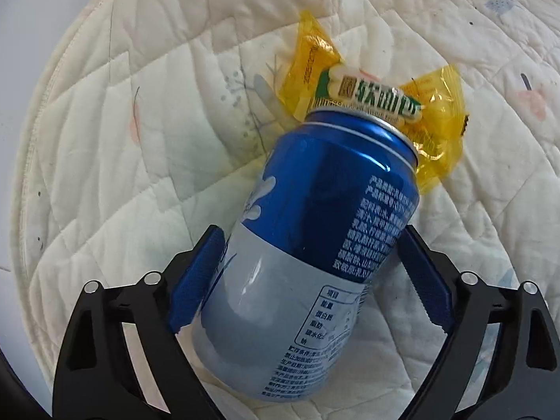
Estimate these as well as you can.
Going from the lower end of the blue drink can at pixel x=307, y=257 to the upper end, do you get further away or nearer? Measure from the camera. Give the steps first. Ends: upper x=377, y=118; lower x=229, y=386
Axis, lower to upper (right, down, forward): [0.46, -0.88, -0.10]
Result: Nearer
